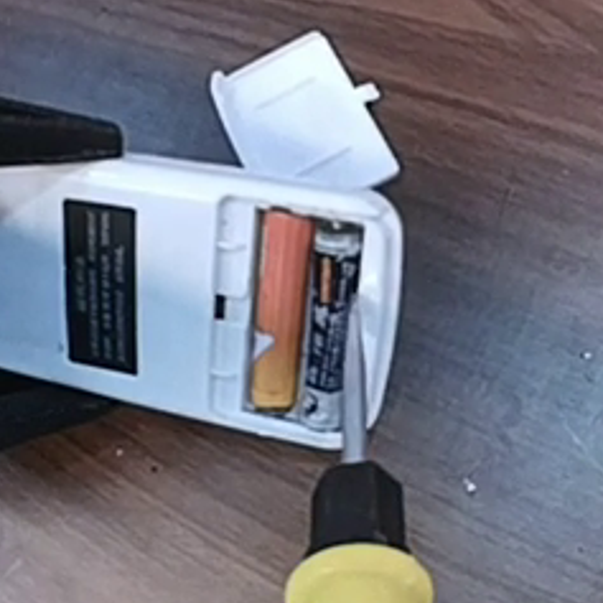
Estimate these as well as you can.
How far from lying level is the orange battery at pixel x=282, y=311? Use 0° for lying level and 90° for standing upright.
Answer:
34°
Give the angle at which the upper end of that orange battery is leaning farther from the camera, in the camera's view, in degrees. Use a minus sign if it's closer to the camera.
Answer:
-23
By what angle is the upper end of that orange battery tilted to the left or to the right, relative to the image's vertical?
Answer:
right by 2°
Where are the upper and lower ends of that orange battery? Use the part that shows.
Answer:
x=286, y=210 and x=279, y=411
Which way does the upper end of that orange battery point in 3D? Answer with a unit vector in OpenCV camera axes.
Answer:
[0.04, -0.93, -0.37]
